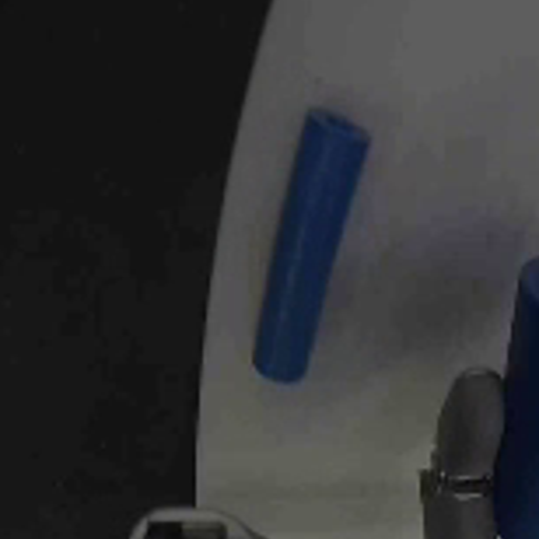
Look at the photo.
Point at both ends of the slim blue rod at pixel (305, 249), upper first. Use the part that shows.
(343, 117) and (275, 382)
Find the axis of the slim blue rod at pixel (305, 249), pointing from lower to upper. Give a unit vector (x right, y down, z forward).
[0.23, -0.90, -0.37]
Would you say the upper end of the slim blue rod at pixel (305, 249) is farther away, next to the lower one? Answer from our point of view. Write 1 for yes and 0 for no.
0
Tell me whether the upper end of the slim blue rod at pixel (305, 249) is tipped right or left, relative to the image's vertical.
right
